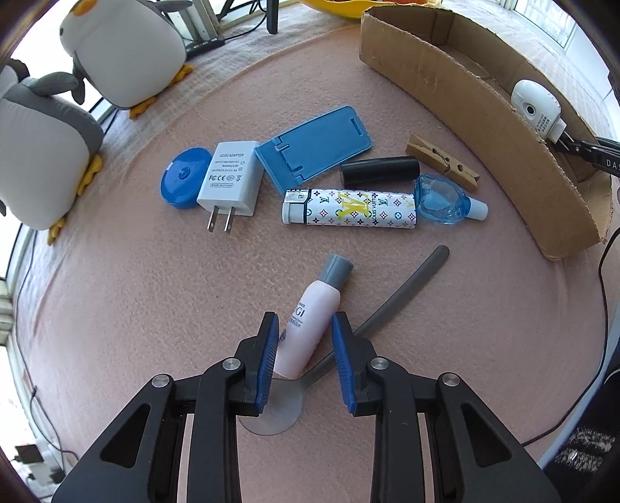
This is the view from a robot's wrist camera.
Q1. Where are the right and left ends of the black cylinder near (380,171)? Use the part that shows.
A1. (419,166) and (341,178)

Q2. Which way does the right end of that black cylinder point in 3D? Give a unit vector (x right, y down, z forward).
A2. (0.98, -0.19, -0.09)

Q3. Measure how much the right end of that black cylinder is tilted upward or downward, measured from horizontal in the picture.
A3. upward by 8 degrees

